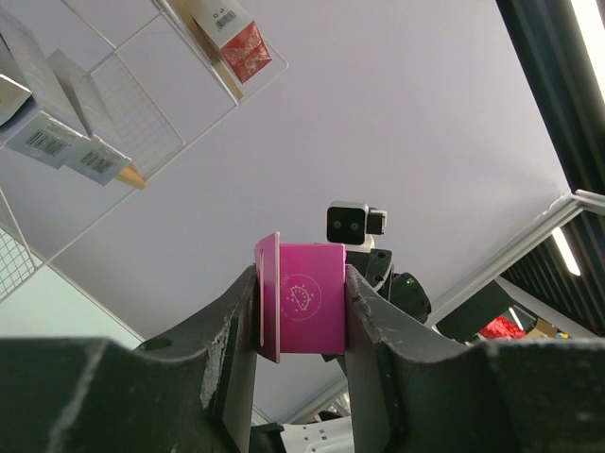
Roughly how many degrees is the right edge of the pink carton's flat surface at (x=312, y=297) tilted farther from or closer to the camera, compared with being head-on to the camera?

5 degrees farther from the camera

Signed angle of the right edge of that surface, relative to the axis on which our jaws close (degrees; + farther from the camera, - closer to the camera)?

5

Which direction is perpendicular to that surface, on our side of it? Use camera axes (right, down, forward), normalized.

(0.07, -0.21, -0.98)

